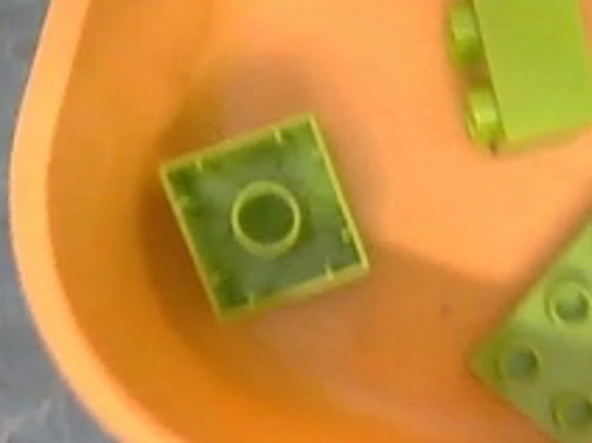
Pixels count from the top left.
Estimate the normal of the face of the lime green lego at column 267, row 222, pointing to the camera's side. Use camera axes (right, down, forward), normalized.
(-0.08, -0.08, -0.99)
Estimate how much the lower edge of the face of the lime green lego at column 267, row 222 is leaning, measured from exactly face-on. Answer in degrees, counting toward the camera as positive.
4
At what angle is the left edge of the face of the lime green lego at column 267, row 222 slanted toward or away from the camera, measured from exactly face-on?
6° away
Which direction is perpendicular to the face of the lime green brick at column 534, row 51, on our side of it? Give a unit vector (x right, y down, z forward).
(-0.10, -0.07, -0.99)
